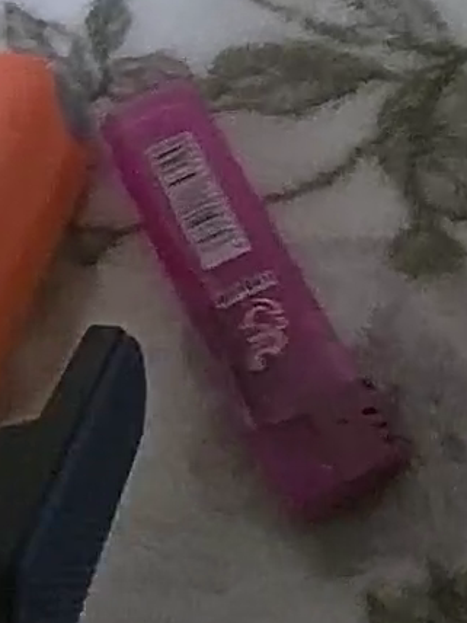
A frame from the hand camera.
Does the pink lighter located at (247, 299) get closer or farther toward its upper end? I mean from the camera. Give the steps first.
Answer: Ends: upper (143, 93); lower (356, 500)
Axis, lower to upper (right, down, forward): [-0.42, -0.83, 0.38]
Result: Farther
